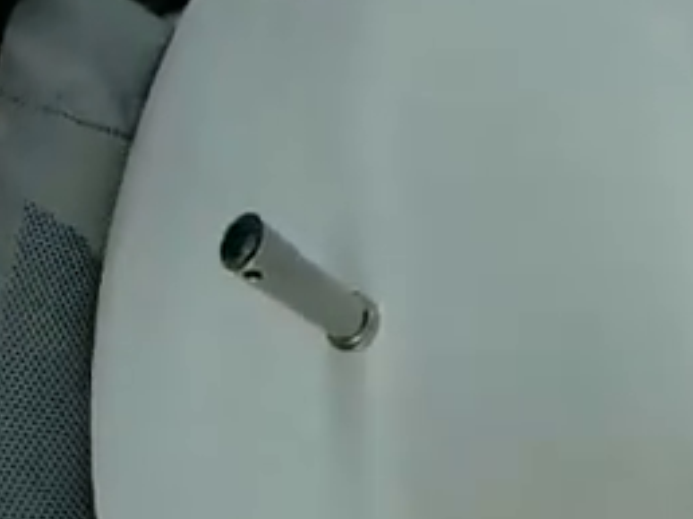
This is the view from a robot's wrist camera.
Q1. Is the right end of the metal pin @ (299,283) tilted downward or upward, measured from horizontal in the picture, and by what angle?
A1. 36° down

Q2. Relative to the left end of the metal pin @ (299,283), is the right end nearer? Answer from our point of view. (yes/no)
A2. no

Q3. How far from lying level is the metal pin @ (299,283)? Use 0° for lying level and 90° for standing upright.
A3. 88°

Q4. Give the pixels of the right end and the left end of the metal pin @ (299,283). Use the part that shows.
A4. (374,335) and (227,228)

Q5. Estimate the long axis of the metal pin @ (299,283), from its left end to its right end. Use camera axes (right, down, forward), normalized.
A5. (0.43, 0.37, 0.82)

